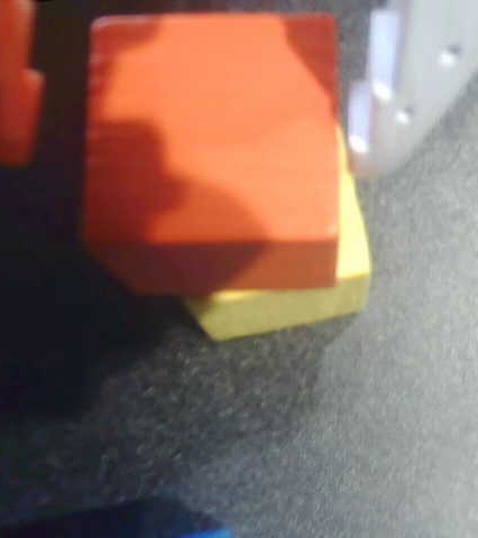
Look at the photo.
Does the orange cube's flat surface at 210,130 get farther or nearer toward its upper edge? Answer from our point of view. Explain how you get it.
Normal (right, down, forward): x=-0.09, y=-0.18, z=-0.98
Result: farther
